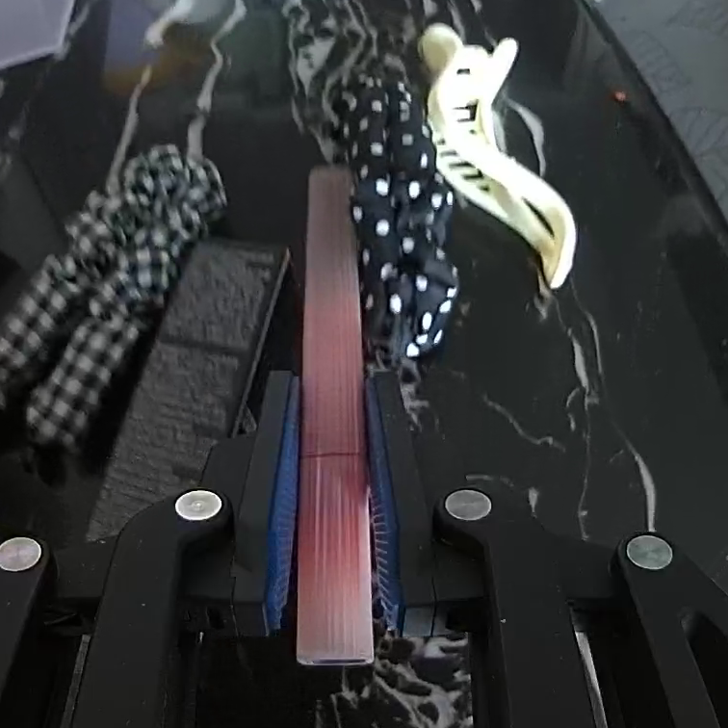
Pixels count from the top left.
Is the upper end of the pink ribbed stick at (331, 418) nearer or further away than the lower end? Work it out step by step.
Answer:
Ends: upper (333, 168); lower (329, 665)
Axis, lower to upper (right, down, forward): x=-0.03, y=-0.86, z=0.52
Result: Further away.
